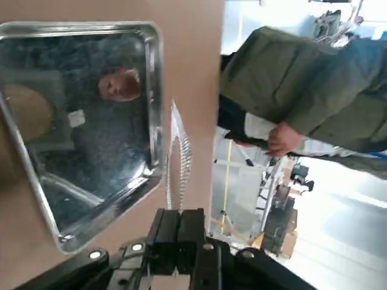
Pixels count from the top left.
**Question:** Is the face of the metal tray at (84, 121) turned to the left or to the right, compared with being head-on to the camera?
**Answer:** right

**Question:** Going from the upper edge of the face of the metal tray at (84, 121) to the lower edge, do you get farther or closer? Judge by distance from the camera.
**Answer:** farther

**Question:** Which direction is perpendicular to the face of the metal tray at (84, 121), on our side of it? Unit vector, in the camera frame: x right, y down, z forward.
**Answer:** [0.84, 0.28, -0.45]

